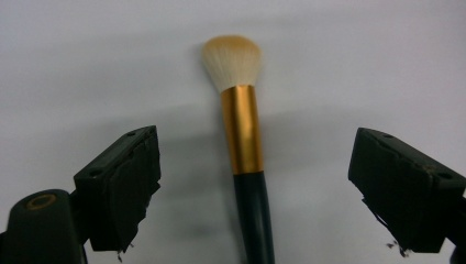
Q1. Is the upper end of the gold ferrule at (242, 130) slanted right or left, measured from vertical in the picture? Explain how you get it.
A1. Ends: upper (234, 87); lower (249, 173)
Result: left

